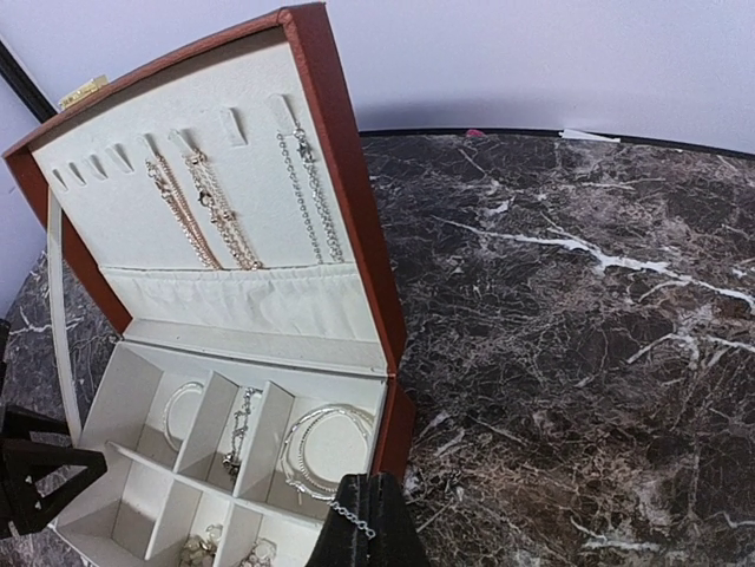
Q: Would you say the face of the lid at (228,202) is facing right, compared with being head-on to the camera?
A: Nope.
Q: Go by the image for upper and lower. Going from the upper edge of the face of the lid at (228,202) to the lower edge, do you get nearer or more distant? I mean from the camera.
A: More distant.
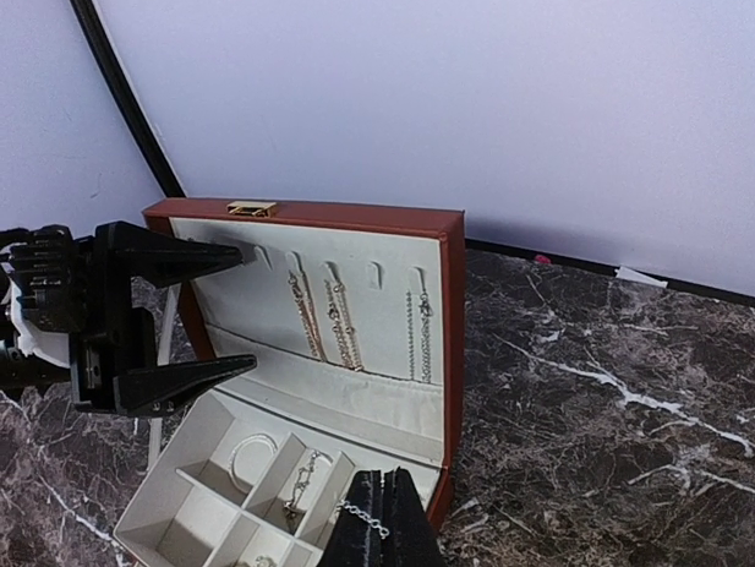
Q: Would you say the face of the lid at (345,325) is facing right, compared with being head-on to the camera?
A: Nope.
